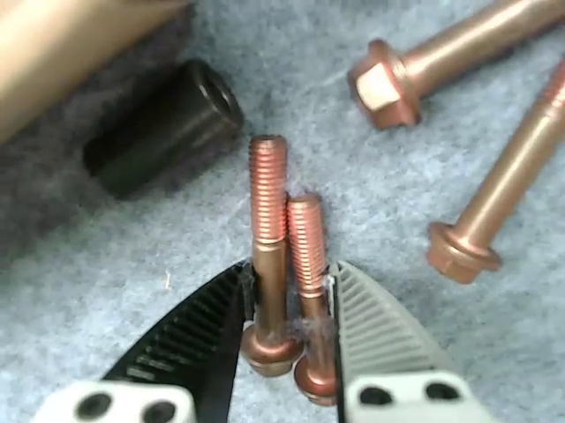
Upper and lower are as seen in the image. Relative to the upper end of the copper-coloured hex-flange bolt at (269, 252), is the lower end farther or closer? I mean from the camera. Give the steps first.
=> Ends: lower (272, 376); upper (266, 136)
Axis, upper to lower (right, down, forward): (0.01, 0.95, 0.32)
Result: Farther
